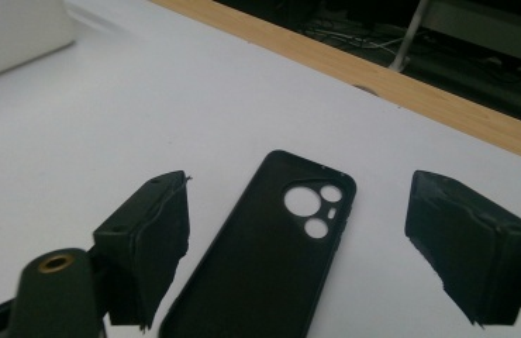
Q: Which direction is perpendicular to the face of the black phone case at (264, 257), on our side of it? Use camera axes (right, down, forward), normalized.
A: (0.04, -0.64, -0.77)
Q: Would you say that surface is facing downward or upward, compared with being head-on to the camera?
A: Up
